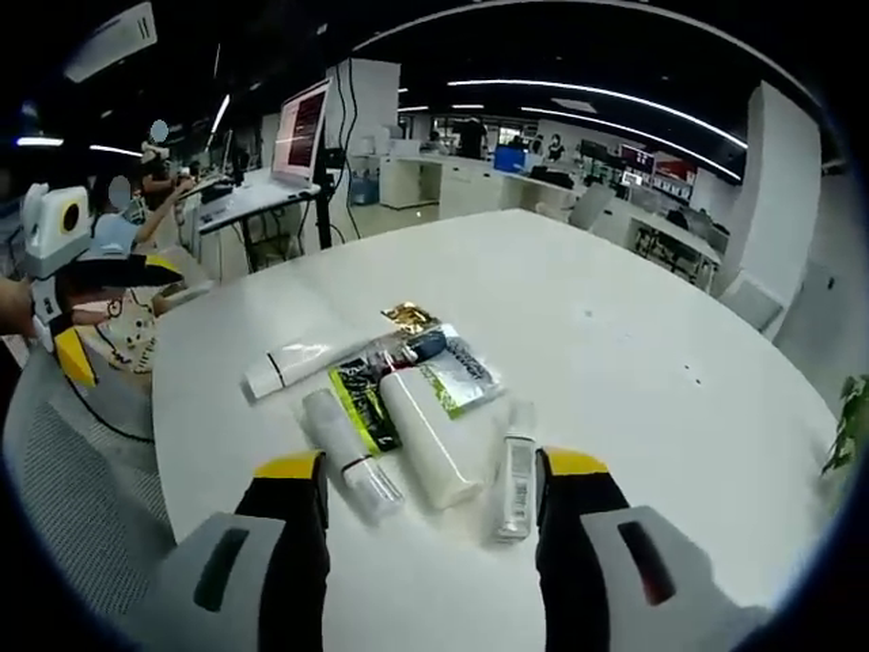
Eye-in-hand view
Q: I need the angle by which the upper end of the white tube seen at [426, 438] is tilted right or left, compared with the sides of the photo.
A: 23° left
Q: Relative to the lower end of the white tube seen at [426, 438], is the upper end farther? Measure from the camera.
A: yes
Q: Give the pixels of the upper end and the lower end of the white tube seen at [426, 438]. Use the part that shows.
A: [398, 370] and [456, 504]
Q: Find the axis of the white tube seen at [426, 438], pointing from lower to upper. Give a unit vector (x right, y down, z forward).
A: (-0.37, -0.66, 0.65)
